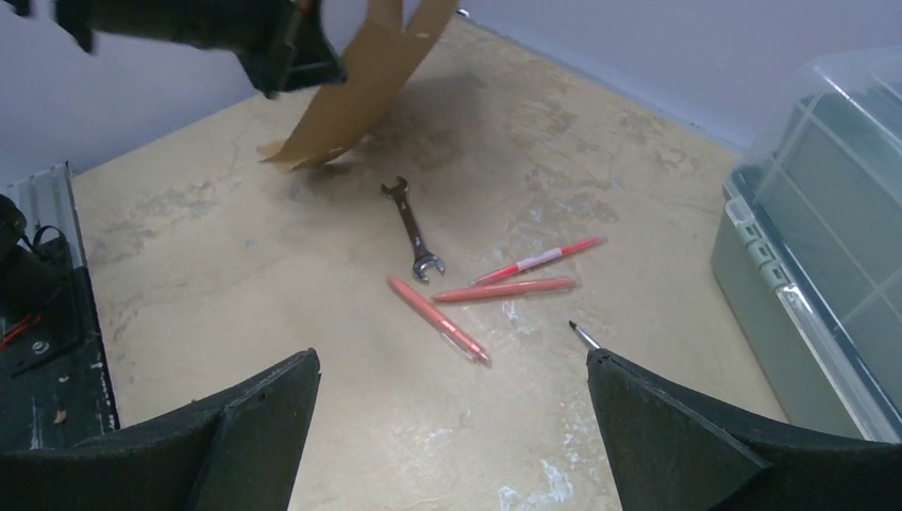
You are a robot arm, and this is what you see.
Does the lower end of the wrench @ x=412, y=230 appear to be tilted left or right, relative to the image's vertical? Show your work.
Ends: lower x=432, y=280; upper x=392, y=178
Result: Right
